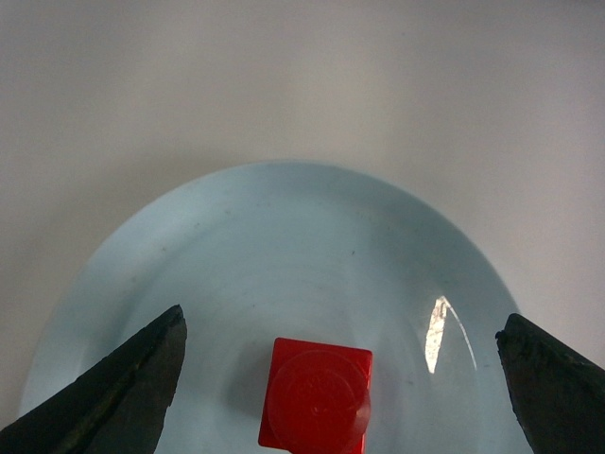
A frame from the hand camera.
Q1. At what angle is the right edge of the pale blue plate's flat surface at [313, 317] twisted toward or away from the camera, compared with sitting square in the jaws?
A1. 0°

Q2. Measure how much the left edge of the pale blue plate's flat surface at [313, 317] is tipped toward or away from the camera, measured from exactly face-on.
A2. 0°

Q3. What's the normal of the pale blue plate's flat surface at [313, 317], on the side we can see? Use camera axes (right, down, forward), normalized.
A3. (-0.03, -0.32, -0.95)

